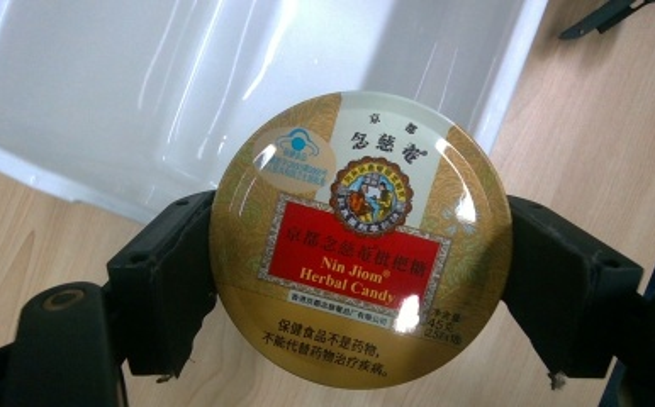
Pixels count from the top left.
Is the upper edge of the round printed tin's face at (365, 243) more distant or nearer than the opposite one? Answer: nearer
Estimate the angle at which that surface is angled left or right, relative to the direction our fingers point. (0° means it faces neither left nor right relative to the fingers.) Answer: left by 2 degrees
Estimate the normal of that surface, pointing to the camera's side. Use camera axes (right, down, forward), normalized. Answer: x=-0.01, y=0.09, z=-1.00
